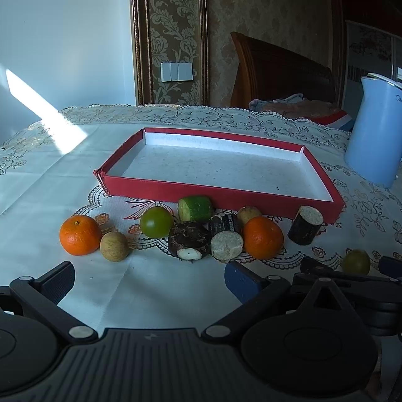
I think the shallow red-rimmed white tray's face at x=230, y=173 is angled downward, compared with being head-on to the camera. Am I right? no
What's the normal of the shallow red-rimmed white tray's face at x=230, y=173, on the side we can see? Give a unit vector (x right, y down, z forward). [0.08, -0.80, -0.59]
